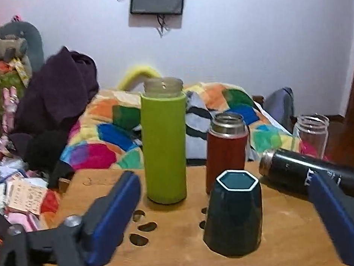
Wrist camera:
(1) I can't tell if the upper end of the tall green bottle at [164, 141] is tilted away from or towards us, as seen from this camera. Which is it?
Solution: towards
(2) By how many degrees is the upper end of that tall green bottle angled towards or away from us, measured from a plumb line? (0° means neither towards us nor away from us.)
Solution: away by 1°
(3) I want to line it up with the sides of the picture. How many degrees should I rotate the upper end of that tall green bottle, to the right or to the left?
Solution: turn it right by 3°
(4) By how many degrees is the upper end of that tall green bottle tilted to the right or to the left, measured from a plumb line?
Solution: 0°
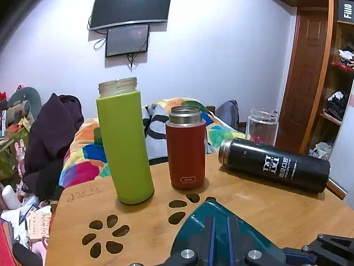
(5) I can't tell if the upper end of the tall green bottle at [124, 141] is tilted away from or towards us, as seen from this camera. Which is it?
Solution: towards
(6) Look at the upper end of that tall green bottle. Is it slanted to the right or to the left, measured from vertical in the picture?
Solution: left
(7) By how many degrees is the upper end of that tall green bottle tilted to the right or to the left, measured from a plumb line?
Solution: right by 1°
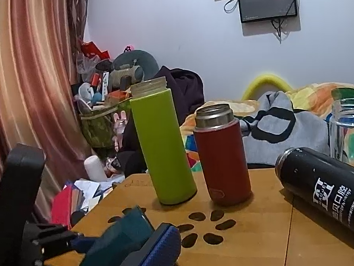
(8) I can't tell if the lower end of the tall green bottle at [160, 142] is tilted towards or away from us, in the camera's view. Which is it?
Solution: away
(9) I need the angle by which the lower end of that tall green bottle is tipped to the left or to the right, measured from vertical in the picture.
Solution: right by 14°
